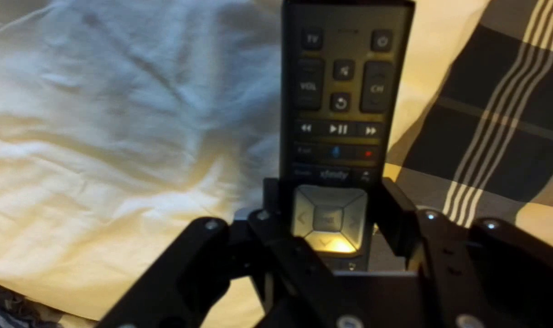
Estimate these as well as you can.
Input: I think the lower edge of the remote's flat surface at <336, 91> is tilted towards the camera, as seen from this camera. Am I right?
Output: Nope
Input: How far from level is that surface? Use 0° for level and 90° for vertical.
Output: 10 degrees
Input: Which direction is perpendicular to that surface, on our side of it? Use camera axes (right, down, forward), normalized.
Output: (-0.04, 0.38, -0.92)
